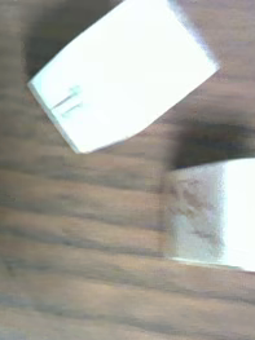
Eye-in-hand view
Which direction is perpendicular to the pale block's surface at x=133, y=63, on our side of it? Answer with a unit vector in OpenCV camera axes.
[0.50, -0.08, -0.86]
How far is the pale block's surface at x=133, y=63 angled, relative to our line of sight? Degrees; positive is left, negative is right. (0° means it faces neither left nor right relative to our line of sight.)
-30
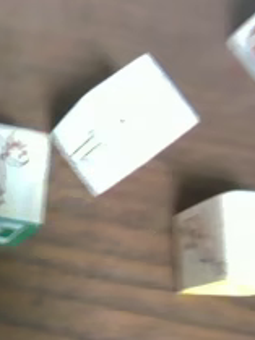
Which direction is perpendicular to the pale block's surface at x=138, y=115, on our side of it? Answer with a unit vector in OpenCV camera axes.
[0.47, -0.33, -0.82]
